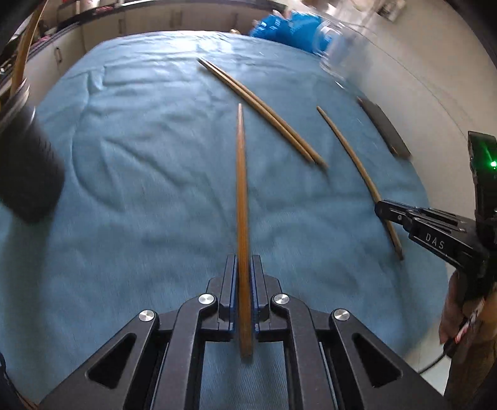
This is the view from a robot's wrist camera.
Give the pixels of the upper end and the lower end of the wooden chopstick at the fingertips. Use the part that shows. (239,103) and (246,358)
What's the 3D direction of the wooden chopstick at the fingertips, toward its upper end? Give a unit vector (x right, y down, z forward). [-0.04, -0.89, 0.46]
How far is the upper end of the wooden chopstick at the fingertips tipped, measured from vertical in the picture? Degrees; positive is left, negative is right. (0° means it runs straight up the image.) 1
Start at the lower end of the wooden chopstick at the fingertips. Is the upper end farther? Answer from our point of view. yep
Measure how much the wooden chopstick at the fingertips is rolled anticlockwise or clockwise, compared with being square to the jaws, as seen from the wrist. anticlockwise by 2 degrees
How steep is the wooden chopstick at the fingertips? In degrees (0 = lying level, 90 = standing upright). 1 degree
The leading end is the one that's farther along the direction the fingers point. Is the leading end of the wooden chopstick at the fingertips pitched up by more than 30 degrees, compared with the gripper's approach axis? yep
